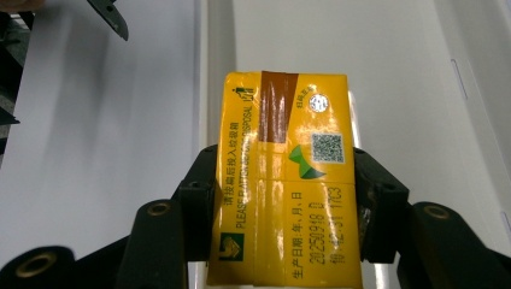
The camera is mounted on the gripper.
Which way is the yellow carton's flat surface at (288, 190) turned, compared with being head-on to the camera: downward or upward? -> up
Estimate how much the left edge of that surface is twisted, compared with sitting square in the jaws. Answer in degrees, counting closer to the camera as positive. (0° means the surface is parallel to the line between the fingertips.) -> -1
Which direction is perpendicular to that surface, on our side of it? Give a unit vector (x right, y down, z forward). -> [-0.01, -0.31, -0.95]
